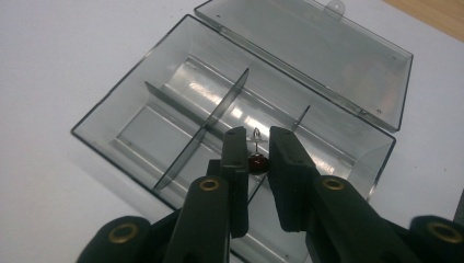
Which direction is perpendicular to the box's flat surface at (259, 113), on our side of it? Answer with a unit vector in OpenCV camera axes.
(0.05, -0.32, -0.95)

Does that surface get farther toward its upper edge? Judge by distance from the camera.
yes

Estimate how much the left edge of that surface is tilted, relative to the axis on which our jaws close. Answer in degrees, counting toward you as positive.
2

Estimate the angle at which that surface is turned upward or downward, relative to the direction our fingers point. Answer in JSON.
{"direction": "up", "degrees": 37}

